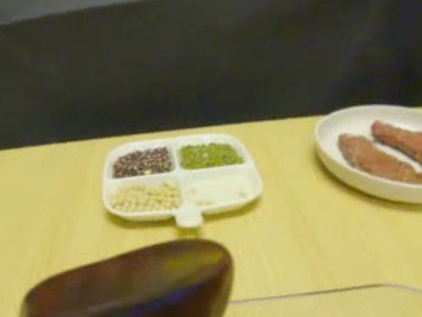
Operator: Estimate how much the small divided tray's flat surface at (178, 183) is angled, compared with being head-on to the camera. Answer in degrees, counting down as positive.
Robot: -57
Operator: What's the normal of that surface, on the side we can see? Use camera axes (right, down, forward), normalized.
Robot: [-0.04, -0.87, -0.49]
